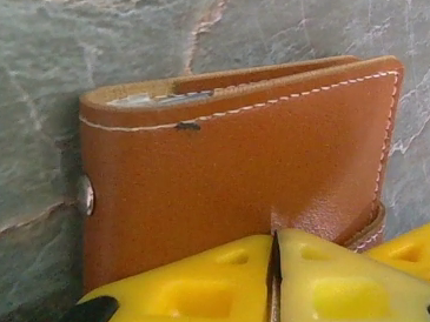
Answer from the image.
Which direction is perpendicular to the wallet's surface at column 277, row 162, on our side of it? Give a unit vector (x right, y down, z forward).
(0.58, 0.34, -0.74)
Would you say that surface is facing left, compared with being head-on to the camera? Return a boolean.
false
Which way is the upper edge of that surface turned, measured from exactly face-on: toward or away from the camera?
toward
